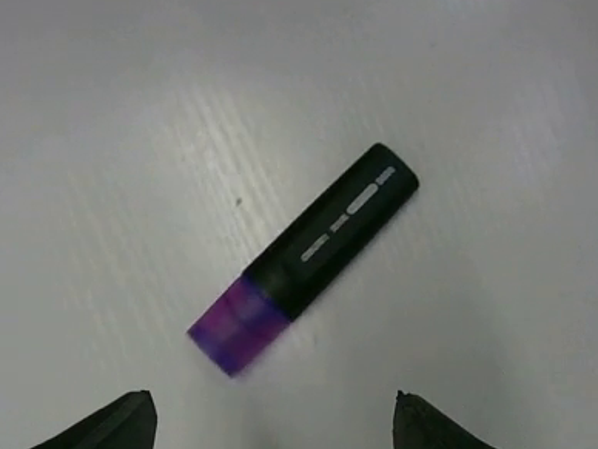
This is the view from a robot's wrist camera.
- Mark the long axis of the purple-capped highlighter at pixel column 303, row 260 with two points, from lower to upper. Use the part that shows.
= column 211, row 359 and column 398, row 158
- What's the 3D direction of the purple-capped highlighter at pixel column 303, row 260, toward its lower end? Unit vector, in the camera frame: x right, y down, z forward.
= (-0.68, 0.73, -0.08)
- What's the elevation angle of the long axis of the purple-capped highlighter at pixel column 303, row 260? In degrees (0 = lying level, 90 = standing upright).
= 1°
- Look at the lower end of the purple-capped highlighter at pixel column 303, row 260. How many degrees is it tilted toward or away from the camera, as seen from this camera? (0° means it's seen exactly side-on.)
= Toward the camera by 3°
